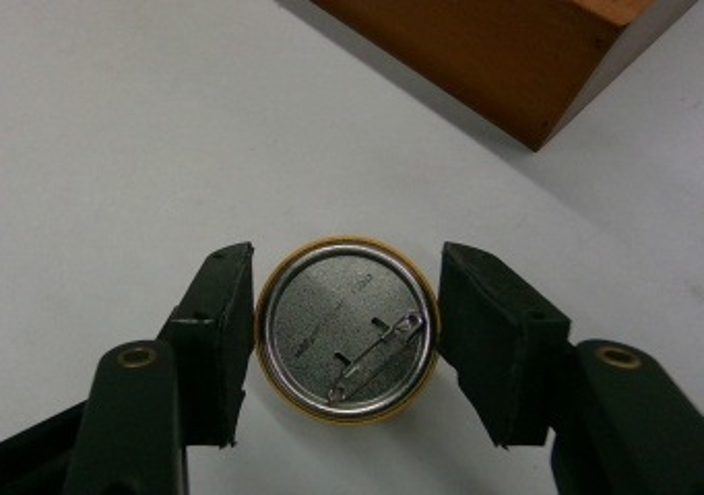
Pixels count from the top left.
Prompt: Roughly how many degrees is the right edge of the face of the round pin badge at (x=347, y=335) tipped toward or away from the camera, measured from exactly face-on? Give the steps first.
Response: Normal (right, down, forward): (0.01, -0.27, -0.96)
Result: 0°

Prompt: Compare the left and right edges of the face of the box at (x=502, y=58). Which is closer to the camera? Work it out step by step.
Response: Normal (right, down, forward): (-0.71, 0.63, -0.30)
Result: right

